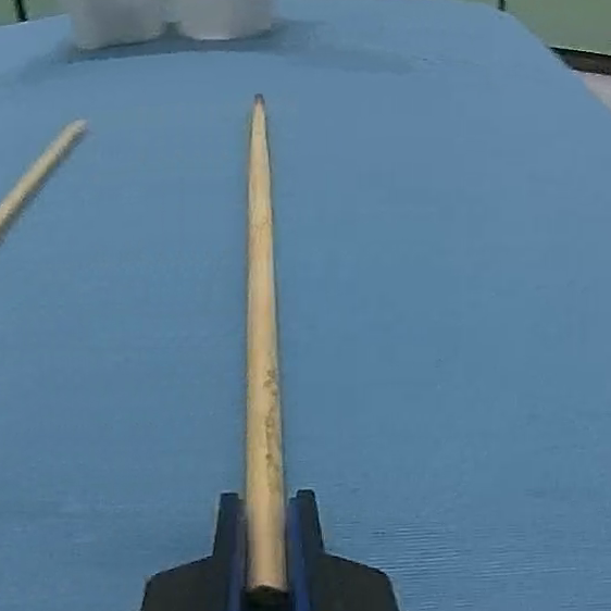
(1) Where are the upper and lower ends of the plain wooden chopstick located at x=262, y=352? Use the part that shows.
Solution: x=257, y=97 and x=266, y=607
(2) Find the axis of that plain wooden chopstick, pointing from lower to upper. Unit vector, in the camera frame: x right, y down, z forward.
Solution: x=-0.06, y=-0.60, z=0.79
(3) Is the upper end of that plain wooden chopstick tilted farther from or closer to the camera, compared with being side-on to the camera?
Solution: Farther
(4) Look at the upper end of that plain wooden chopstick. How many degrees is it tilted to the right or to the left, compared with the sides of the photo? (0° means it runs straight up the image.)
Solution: 1 deg left
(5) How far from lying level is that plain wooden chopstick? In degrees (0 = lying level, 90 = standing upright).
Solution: 1 deg
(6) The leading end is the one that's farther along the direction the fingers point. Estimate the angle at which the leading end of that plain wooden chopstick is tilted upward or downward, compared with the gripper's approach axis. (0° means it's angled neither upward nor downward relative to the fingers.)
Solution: 25 deg up
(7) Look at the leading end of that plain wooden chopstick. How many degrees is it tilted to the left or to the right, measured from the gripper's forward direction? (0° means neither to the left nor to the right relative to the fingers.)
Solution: 1 deg left
